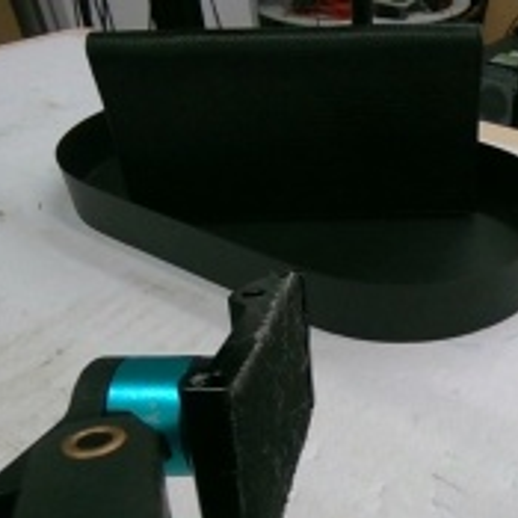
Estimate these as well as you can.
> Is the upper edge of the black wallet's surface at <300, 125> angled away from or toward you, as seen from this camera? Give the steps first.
Normal (right, down, forward): (-0.16, 0.49, -0.85)
Result: Toward me.
